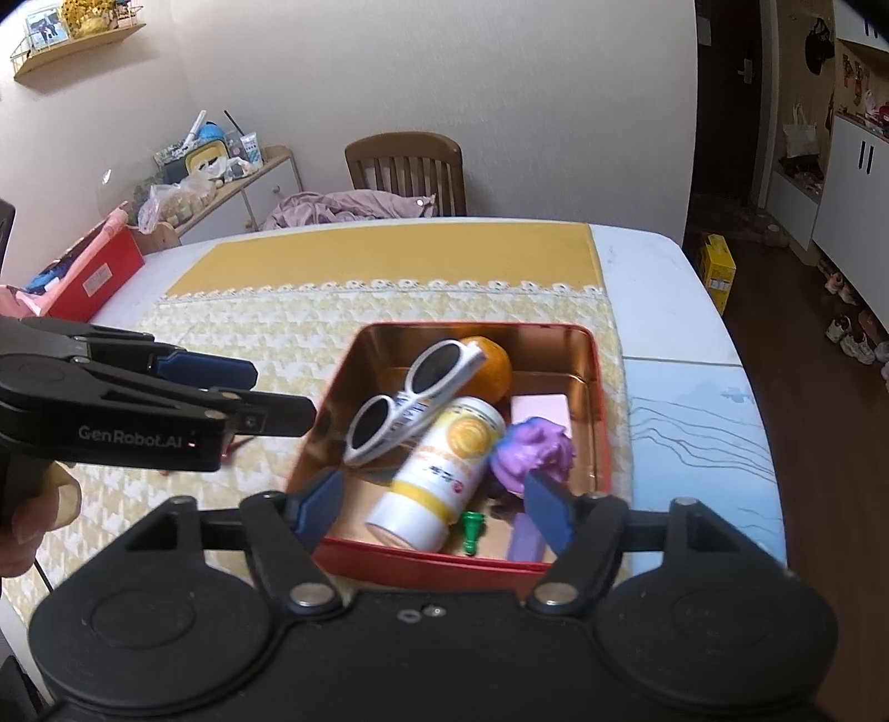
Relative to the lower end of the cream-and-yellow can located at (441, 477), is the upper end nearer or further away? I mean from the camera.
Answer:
Further away
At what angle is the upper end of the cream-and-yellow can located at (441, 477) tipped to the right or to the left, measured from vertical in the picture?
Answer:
To the right by 31°
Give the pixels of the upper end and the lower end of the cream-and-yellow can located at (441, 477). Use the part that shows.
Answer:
(485, 401) and (396, 551)
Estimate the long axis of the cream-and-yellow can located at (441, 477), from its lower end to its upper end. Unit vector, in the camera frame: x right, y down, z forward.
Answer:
[0.46, -0.66, 0.59]
